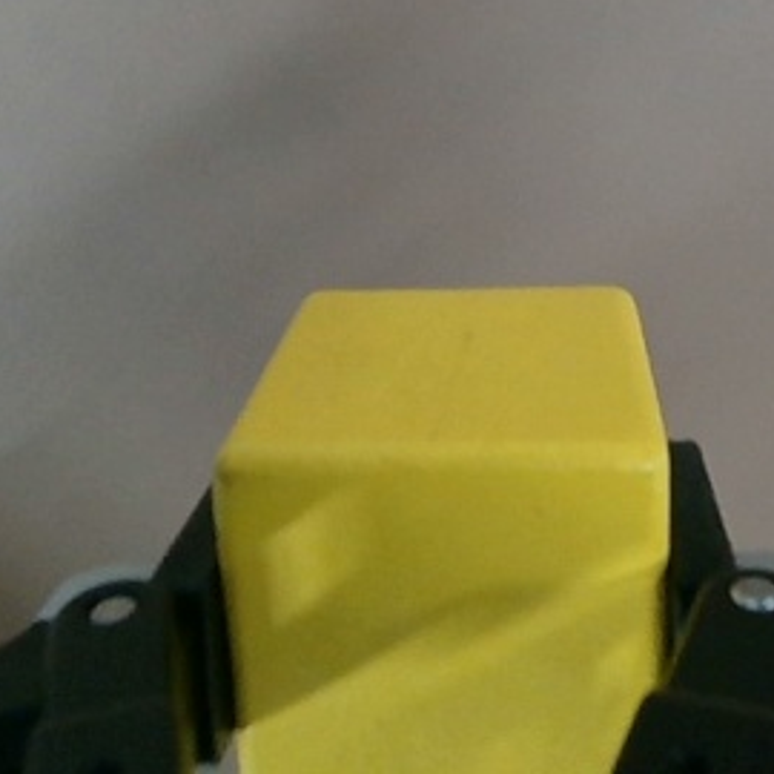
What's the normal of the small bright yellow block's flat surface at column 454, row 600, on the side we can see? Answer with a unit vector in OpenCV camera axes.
[-0.14, 0.46, -0.88]
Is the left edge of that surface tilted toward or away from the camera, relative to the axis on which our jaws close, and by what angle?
2° away
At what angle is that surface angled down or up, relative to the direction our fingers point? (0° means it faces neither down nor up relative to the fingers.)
6° down
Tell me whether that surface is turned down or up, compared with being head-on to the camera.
Down
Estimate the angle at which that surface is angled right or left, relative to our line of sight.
6° left
